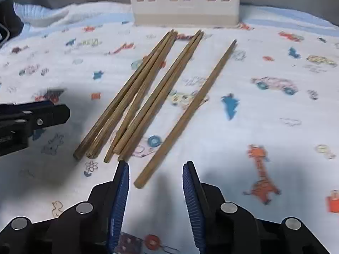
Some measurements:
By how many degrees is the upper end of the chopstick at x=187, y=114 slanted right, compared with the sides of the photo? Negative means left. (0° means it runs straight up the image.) 34
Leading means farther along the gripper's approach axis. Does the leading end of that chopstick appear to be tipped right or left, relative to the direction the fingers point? right
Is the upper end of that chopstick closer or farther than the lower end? farther
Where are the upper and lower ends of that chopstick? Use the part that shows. x=236, y=40 and x=136, y=187
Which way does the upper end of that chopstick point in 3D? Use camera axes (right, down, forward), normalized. (0.50, -0.70, 0.51)
